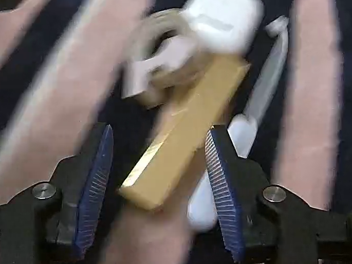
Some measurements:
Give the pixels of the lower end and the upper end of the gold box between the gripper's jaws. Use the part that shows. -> (133, 203) and (235, 55)
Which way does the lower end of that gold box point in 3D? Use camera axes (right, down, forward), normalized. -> [-0.54, 0.78, -0.32]
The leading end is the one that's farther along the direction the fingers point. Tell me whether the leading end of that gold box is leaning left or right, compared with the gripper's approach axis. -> Right
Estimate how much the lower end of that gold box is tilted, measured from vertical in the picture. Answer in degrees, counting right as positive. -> -35
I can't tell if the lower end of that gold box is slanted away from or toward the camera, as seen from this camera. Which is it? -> Toward the camera
